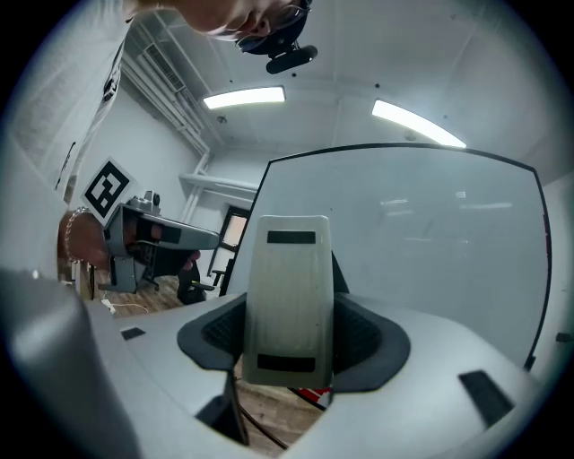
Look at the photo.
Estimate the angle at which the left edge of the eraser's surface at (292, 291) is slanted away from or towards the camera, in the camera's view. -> Away by 5 degrees.
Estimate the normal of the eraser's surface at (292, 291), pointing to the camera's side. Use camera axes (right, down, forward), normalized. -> [-0.12, -0.28, -0.95]
